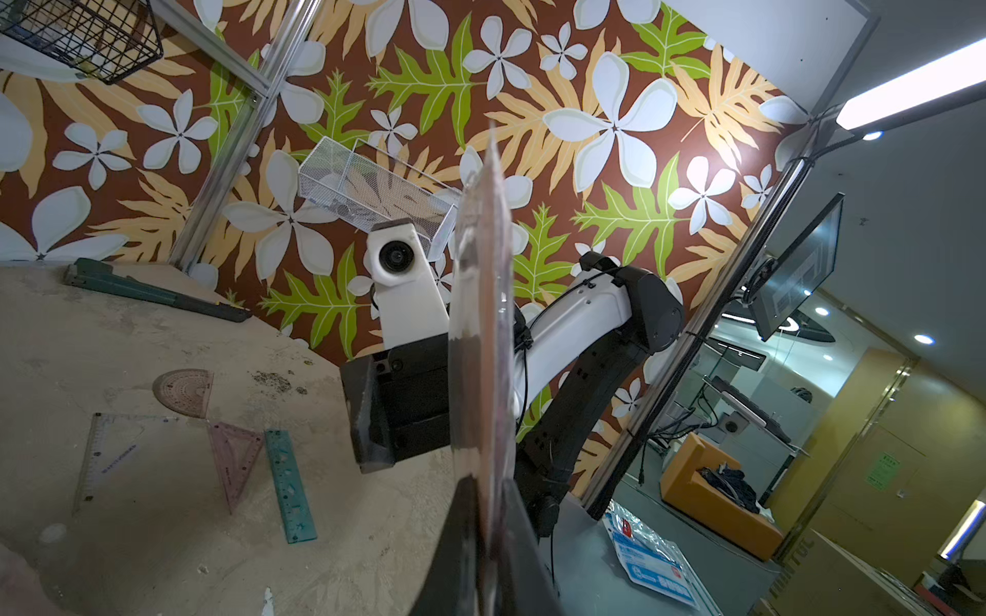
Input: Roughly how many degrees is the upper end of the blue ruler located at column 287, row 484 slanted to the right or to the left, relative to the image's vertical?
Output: left by 14 deg
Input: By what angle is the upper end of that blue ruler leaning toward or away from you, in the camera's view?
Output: away by 41 deg
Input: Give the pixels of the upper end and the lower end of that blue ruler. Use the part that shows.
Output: column 273, row 427 and column 303, row 545
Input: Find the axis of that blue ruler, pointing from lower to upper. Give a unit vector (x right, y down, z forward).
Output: (-0.61, -0.44, 0.66)
